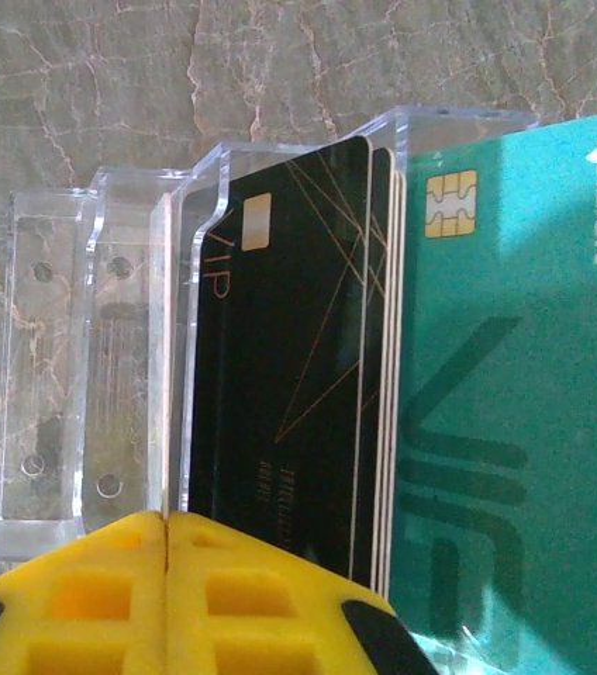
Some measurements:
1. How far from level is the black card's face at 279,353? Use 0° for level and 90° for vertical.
62 degrees
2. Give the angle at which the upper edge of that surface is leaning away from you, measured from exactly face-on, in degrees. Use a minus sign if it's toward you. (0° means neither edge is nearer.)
4
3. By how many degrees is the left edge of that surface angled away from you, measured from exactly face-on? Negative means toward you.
46
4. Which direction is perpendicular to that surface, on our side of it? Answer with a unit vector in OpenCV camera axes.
x=-0.69, y=-0.06, z=-0.72
